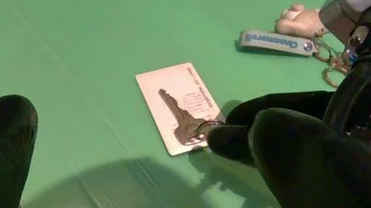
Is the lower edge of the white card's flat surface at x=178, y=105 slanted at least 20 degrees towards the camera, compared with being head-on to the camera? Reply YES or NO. YES
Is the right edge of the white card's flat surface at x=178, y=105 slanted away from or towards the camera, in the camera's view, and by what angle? away from the camera by 8 degrees
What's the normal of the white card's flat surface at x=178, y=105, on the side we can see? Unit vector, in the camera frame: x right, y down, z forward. (0.13, -0.61, -0.78)
